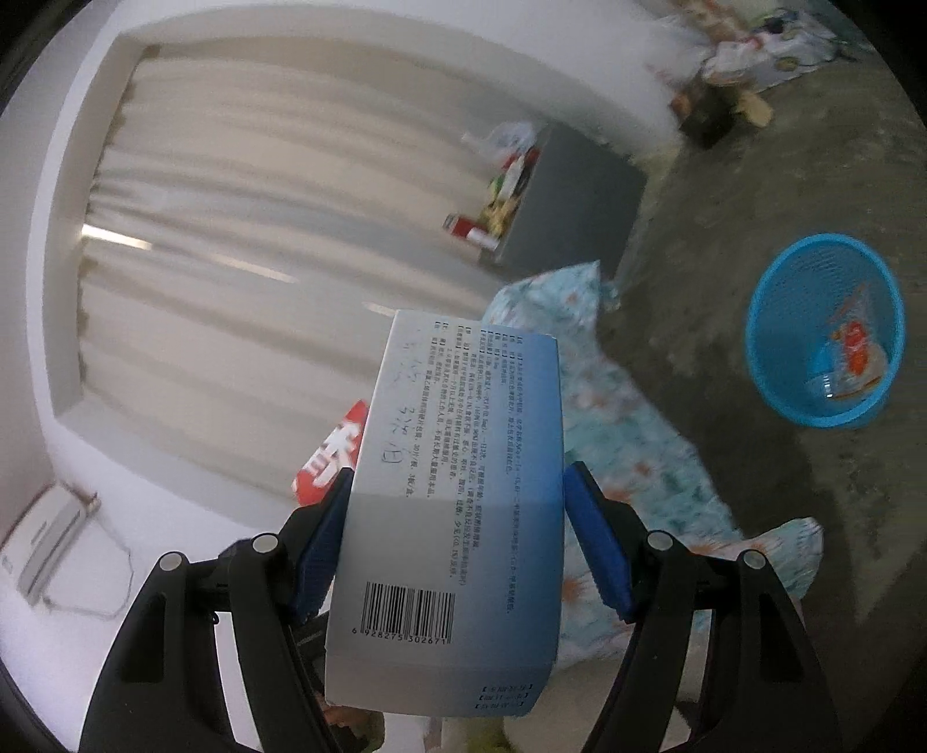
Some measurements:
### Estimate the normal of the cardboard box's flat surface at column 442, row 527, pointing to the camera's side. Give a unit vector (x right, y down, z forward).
(0.15, -0.58, -0.80)

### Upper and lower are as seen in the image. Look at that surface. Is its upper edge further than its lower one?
Yes.

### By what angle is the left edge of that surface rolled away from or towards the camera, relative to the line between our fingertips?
Towards by 9 degrees.

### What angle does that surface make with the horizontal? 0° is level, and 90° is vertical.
77 degrees.

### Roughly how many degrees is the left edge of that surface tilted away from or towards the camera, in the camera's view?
Towards by 6 degrees.

